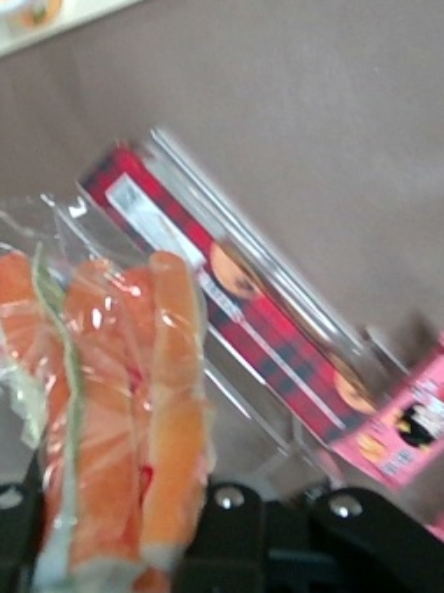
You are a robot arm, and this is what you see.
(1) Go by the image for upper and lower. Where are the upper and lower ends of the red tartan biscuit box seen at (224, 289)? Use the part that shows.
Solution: (105, 157) and (351, 431)
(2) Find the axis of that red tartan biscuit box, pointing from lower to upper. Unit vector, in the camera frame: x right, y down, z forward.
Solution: x=-0.66, y=-0.74, z=-0.13
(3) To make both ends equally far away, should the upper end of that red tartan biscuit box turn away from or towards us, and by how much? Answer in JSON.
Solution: {"turn": "away", "degrees": 8}
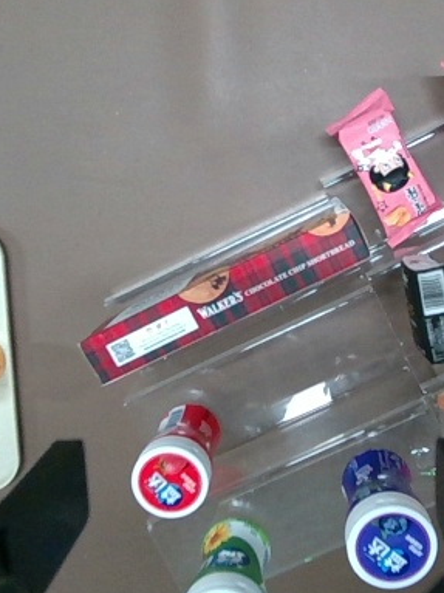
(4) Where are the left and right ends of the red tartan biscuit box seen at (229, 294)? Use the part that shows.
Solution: (88, 361) and (360, 232)
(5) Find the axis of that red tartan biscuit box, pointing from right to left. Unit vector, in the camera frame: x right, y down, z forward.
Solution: x=-0.88, y=0.42, z=0.23
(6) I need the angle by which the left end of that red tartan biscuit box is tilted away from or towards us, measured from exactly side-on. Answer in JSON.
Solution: {"direction": "away", "degrees": 13}
